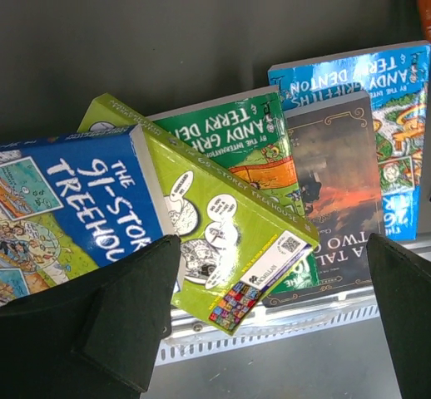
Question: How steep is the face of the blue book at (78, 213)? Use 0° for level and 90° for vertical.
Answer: 15°

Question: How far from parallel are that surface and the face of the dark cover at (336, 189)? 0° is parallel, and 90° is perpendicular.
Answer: 2°

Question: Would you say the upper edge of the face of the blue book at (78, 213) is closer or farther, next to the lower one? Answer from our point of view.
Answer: Closer

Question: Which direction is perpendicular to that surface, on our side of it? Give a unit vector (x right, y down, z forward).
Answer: x=-0.06, y=0.47, z=-0.88

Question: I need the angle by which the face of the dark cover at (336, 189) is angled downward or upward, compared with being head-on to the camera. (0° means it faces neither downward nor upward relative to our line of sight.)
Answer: 29° downward

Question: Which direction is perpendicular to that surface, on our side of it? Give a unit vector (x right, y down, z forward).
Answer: x=-0.07, y=0.50, z=-0.87

